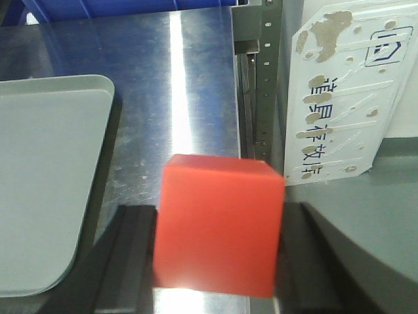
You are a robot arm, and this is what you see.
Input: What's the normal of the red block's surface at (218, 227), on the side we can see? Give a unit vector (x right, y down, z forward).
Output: x=0.00, y=0.13, z=-0.99
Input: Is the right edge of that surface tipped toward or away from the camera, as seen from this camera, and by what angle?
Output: 1 degree away
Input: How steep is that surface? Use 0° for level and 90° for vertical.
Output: 43 degrees
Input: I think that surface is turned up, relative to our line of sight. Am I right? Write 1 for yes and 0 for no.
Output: 0
